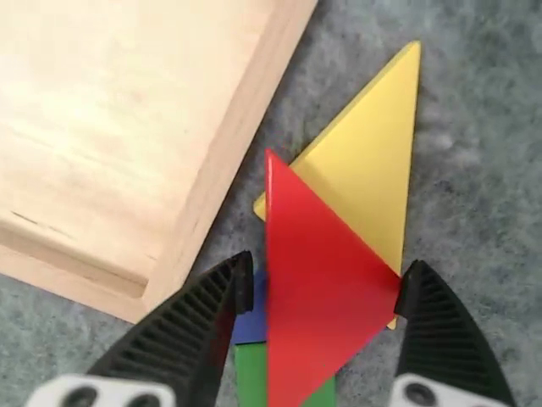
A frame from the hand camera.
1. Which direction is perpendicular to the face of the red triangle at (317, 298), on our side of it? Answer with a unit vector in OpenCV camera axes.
(0.06, 0.32, -0.95)
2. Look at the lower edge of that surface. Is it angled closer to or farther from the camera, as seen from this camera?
farther from the camera
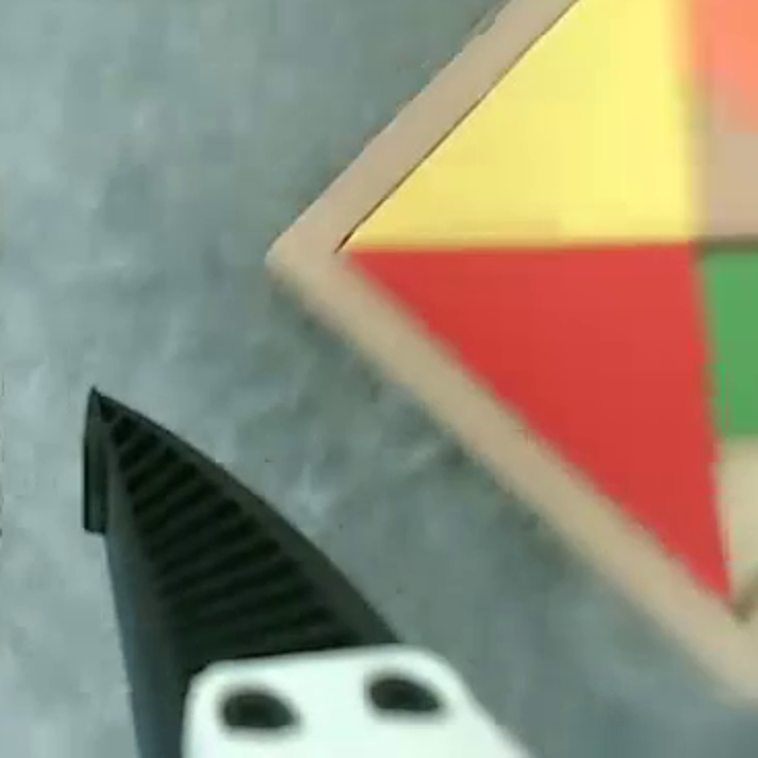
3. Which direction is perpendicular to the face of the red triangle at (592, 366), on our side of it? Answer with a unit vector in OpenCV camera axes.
(0.20, -0.02, -0.98)
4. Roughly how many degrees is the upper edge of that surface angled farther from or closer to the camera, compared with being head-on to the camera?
3 deg farther from the camera
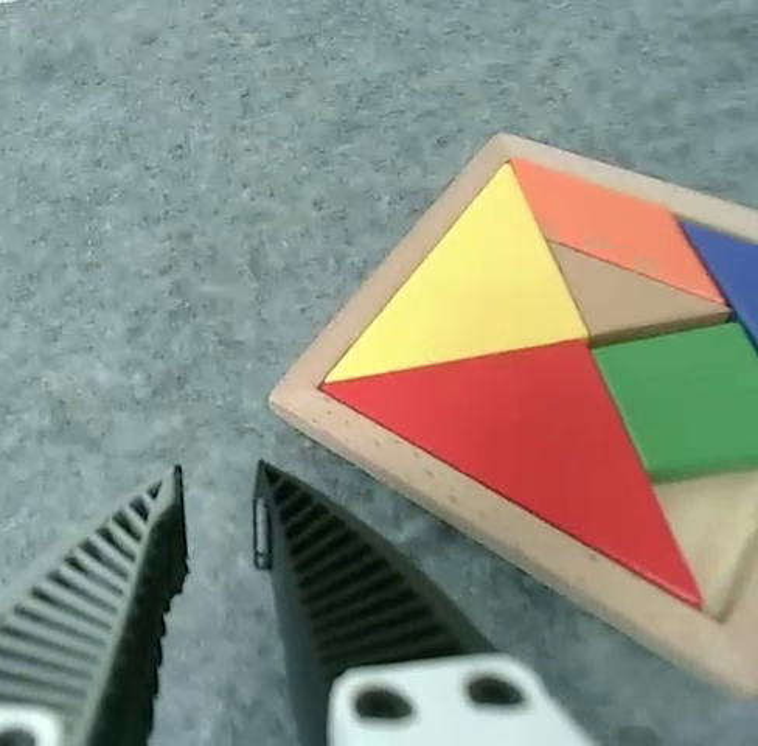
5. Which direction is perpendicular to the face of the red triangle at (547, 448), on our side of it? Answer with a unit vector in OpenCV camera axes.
(-0.03, -0.52, -0.86)
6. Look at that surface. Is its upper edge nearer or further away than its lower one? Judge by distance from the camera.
further away
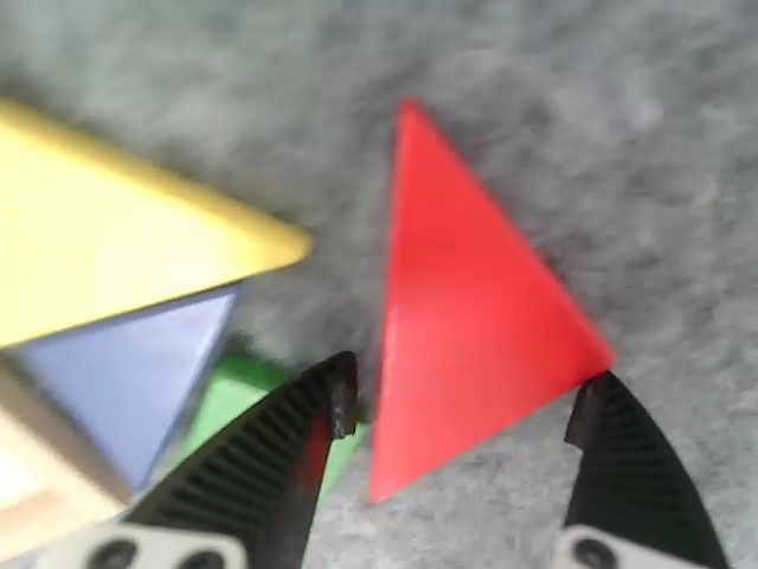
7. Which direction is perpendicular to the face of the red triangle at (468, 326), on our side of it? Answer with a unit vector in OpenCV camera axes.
(-0.02, 0.46, -0.89)
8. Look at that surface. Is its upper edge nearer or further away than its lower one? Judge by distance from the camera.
nearer
